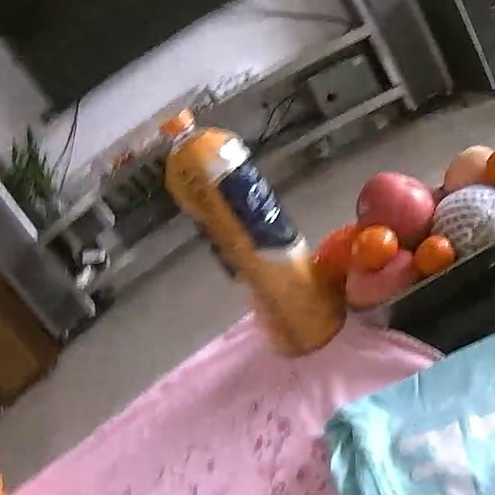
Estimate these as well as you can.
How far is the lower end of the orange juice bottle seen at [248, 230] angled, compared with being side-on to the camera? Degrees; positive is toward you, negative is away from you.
-16
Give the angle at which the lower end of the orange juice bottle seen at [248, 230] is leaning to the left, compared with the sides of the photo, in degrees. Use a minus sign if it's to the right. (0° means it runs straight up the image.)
-33
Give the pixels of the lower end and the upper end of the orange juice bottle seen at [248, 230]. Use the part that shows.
[322, 345] and [175, 115]
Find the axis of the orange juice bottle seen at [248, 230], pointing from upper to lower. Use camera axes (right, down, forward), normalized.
(0.53, 0.80, 0.28)
